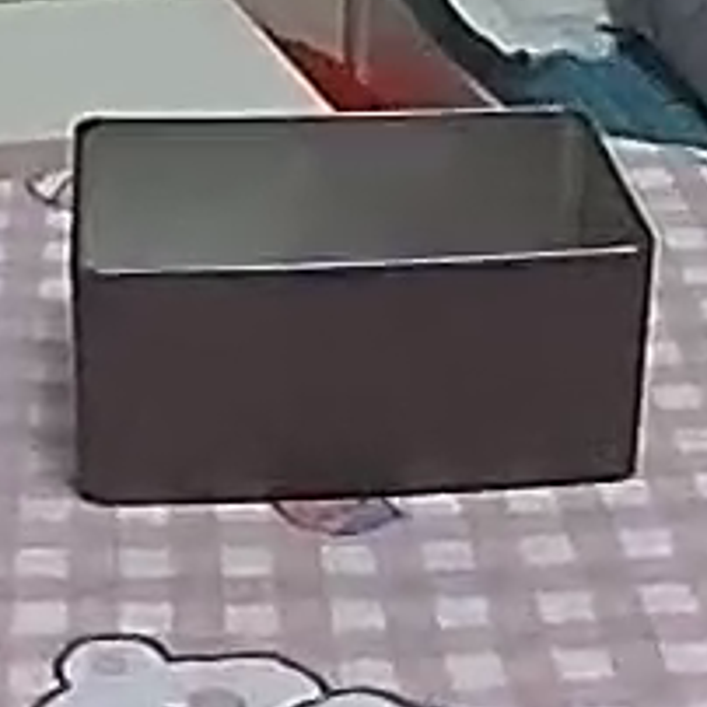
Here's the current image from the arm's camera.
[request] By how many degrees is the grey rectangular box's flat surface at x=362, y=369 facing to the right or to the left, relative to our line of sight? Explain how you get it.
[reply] Normal (right, down, forward): [0.12, 0.47, -0.88]
Result: right by 8°
